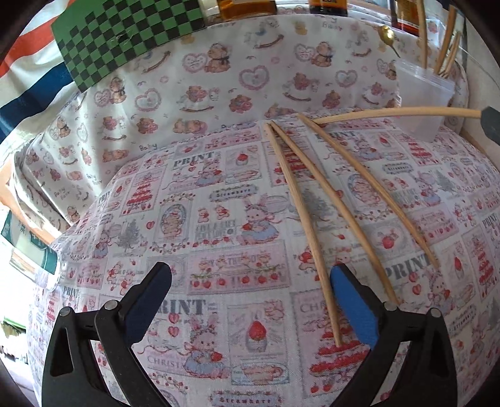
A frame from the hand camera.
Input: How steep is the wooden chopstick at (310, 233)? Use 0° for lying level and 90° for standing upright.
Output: 1°.
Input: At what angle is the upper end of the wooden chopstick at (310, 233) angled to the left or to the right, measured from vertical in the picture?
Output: To the left by 18°.
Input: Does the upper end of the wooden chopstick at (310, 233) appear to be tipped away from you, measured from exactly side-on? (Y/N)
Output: Y
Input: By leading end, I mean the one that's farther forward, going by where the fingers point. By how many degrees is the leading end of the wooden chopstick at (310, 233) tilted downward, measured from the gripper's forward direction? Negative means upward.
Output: -37
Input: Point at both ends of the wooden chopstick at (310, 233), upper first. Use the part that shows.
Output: (266, 123) and (340, 345)
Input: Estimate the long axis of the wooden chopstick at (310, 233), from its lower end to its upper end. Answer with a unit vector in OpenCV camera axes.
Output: (-0.14, -0.77, 0.62)
